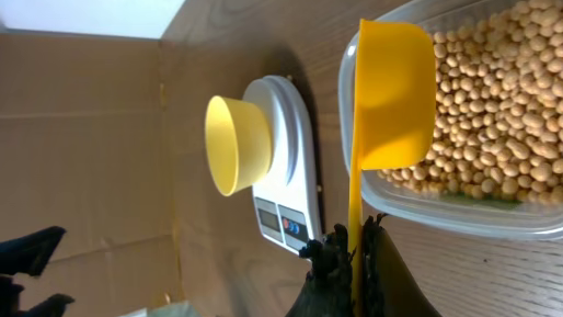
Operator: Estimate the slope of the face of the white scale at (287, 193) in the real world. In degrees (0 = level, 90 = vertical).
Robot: 7 degrees
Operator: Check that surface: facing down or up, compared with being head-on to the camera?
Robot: down
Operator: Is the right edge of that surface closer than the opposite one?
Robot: yes
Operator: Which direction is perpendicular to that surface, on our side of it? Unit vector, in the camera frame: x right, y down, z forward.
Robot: x=-0.86, y=0.24, z=-0.44
